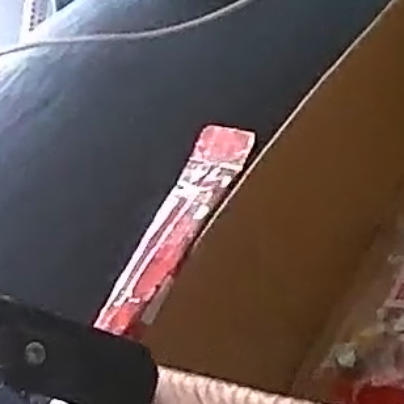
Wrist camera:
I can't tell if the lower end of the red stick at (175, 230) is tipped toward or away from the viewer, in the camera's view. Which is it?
toward the viewer

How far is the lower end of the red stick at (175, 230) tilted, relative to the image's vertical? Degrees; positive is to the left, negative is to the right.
31

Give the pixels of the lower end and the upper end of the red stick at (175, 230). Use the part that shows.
(113, 337) and (242, 125)

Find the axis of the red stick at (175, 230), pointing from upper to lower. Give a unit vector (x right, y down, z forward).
[-0.52, 0.79, -0.33]

